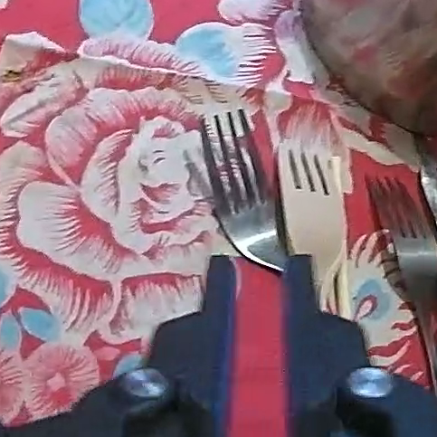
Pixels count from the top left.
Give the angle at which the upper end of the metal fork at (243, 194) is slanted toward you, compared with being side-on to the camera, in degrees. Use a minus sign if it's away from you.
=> -23
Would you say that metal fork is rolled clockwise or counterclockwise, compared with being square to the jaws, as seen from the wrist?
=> CCW
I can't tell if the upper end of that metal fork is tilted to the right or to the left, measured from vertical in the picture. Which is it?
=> left
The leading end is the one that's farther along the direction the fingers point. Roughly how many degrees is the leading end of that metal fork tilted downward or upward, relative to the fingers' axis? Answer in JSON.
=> {"direction": "up", "degrees": 46}
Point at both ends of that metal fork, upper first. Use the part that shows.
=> (219, 111) and (269, 276)
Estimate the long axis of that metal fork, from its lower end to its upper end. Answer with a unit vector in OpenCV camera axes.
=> [-0.25, -0.90, 0.35]
